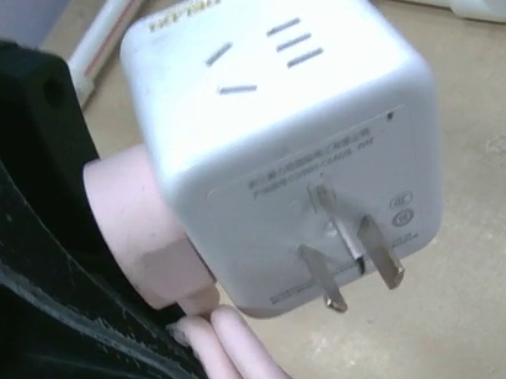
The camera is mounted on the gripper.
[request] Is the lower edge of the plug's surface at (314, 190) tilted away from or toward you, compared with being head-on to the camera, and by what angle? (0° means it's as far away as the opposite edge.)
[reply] 30° away from me
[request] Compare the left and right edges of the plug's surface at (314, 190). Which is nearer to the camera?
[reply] The left edge
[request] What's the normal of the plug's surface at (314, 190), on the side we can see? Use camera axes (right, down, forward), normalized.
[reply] (0.20, 0.48, -0.85)
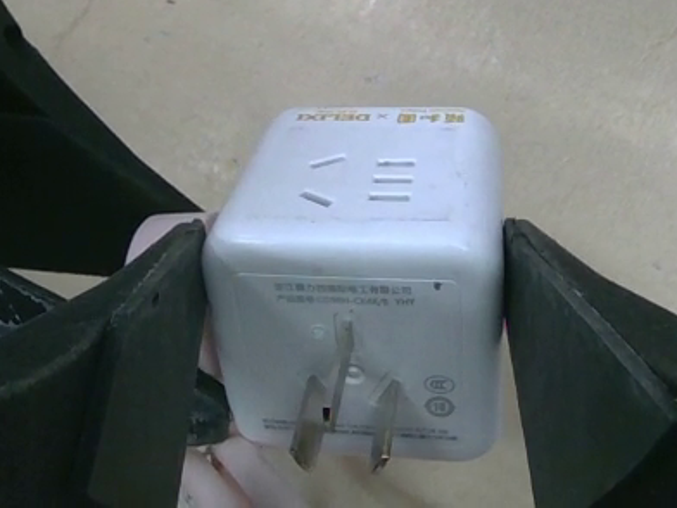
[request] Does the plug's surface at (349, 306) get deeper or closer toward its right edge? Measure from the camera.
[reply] Closer
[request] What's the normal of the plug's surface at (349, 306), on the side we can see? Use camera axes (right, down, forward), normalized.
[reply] (-0.13, 0.51, -0.85)
